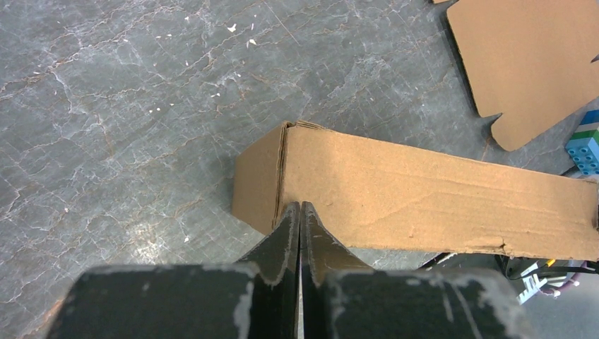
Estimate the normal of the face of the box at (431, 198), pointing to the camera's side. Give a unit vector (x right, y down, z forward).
(0.31, -0.13, -0.94)
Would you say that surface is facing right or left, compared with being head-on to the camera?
right
